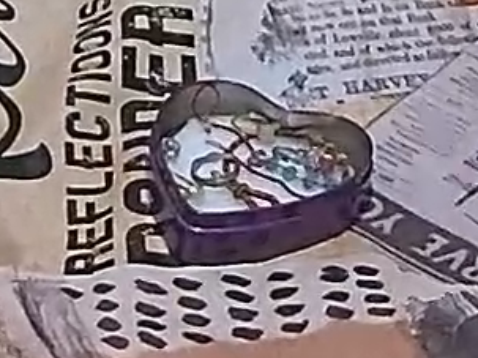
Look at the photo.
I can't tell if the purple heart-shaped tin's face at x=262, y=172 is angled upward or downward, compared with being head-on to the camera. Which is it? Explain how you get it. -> Normal (right, down, forward): x=0.11, y=-0.69, z=-0.71
Result: Up
